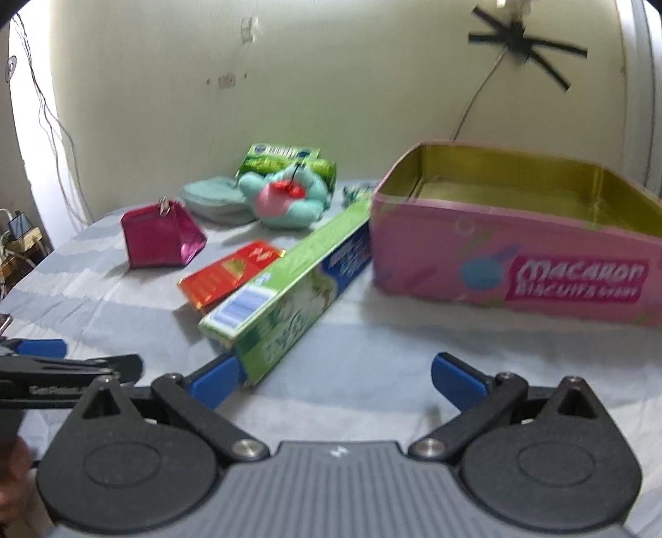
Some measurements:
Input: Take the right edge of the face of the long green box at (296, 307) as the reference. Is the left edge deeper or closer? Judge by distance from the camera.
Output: Closer.
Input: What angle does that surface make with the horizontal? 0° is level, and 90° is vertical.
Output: 87 deg.
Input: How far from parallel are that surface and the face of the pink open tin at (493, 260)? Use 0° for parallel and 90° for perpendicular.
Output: 80 deg.
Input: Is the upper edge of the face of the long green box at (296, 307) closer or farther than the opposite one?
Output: Closer.
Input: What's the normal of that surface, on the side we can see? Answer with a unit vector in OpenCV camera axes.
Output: [0.83, 0.17, -0.54]
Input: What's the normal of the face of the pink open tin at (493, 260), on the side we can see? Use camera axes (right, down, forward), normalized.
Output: [-0.38, 0.52, -0.76]
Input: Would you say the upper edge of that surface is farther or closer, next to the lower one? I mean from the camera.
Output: Closer.
